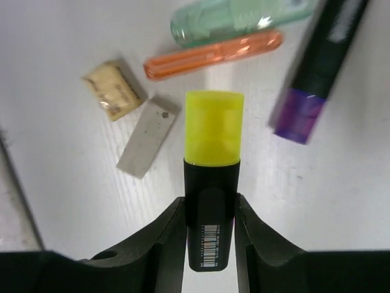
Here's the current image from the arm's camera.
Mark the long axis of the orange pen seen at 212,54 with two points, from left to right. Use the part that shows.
145,71 and 282,37

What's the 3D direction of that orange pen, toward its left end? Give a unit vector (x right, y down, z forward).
[-0.96, 0.26, 0.03]

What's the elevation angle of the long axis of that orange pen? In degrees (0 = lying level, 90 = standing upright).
7°

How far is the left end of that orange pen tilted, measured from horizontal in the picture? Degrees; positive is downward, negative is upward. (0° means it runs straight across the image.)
14

